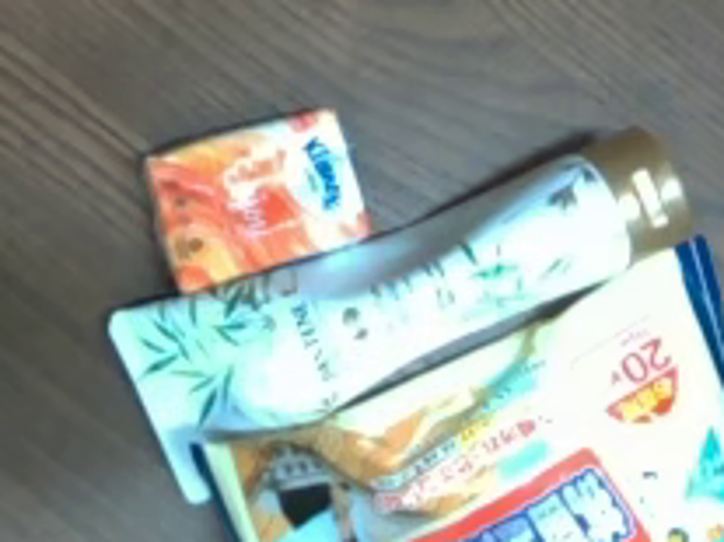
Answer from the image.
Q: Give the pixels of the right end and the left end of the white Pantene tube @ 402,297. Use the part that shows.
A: 678,180 and 140,408
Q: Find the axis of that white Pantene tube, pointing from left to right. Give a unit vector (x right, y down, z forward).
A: x=0.92, y=-0.39, z=0.04
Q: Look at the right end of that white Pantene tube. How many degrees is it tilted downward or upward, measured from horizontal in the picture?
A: upward by 23 deg
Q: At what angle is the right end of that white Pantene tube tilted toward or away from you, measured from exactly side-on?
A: away from me by 4 deg
